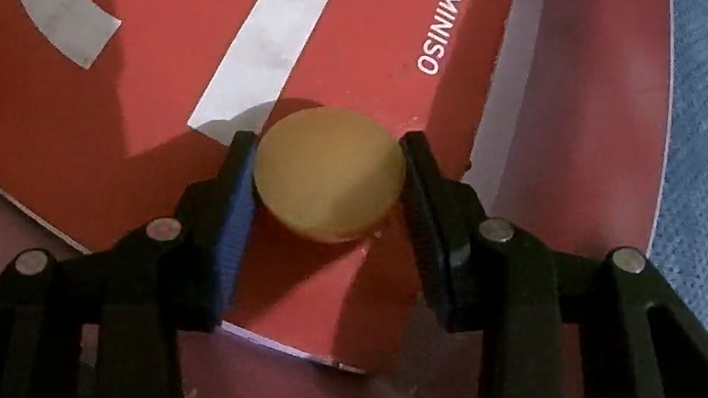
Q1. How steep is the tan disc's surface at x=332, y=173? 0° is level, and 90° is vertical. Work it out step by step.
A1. Normal (right, down, forward): (0.06, -0.31, -0.95)
Up: (0.30, -0.05, -0.95)
Result: 20 deg

